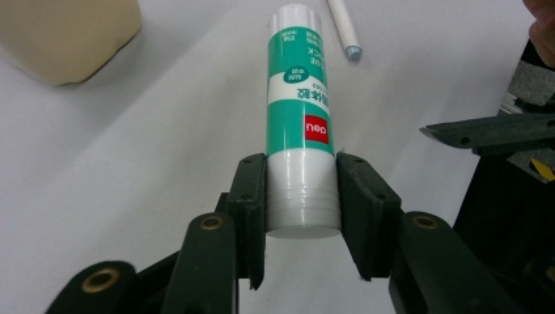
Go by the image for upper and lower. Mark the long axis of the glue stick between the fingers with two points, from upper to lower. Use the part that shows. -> column 295, row 4 and column 301, row 237
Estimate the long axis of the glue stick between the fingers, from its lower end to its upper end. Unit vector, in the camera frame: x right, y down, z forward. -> [0.01, -0.92, 0.39]
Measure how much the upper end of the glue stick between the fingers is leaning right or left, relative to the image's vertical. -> 1 deg left.
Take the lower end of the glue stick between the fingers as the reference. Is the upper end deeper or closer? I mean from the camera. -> Deeper.
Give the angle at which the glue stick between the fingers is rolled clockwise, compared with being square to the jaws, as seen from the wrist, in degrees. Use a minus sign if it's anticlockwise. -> 0
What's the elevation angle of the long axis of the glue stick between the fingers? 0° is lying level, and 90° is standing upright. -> 3 deg.
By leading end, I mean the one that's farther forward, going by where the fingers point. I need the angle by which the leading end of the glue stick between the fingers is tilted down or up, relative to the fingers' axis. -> 48 deg up.
